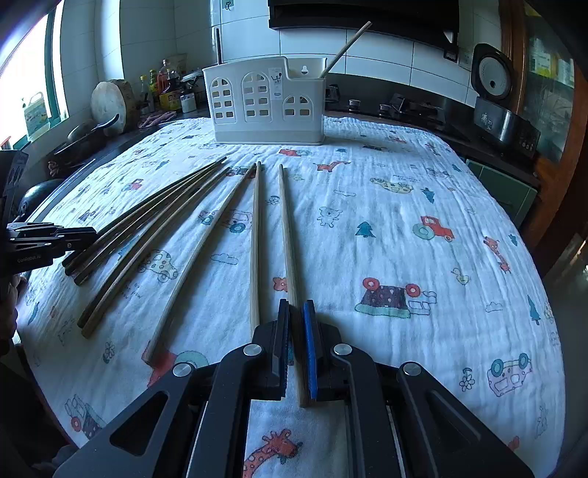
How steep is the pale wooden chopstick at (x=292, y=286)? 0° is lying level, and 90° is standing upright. 0°
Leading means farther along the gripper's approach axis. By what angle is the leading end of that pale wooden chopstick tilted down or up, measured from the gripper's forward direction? 31° up
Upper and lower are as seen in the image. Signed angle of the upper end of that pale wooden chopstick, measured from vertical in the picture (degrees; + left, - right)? 6
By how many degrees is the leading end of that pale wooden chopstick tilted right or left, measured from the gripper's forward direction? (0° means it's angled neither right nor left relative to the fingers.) 5° left
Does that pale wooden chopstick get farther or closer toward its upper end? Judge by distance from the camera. farther
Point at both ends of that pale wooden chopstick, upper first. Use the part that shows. (x=281, y=164) and (x=305, y=407)
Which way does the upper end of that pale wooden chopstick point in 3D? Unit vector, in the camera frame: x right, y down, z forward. [-0.08, -0.68, 0.73]
